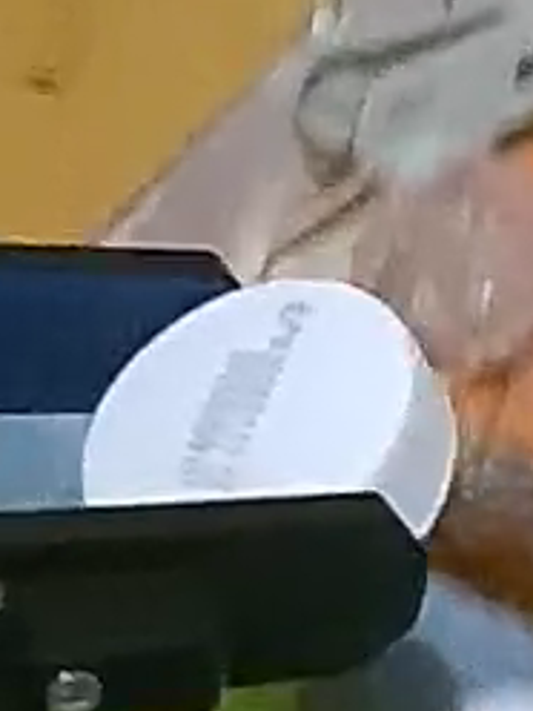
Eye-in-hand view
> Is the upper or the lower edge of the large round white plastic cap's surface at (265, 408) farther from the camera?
The upper edge
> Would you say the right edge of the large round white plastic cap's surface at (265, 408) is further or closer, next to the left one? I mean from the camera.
Closer
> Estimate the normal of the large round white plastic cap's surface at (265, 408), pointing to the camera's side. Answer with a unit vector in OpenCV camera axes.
[-0.37, -0.65, -0.66]
